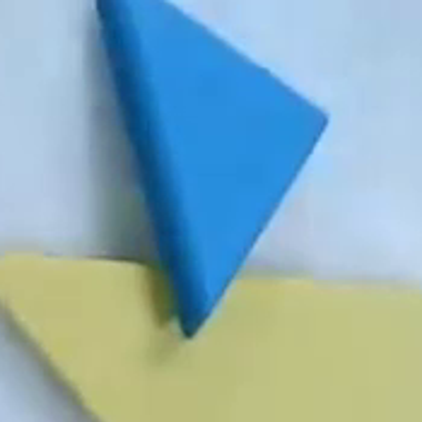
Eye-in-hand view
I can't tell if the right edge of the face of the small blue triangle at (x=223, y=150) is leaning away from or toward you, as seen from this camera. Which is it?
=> Away from me.
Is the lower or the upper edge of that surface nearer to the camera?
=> The lower edge.
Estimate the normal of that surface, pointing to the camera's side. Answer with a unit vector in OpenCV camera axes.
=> [0.22, -0.36, -0.90]
